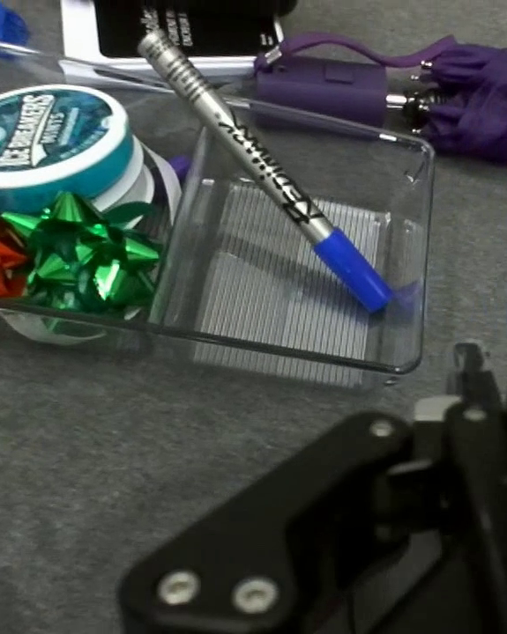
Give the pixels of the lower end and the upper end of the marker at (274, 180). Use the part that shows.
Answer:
(385, 305) and (145, 35)
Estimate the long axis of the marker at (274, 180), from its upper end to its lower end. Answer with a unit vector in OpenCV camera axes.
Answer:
(0.68, 0.73, 0.10)
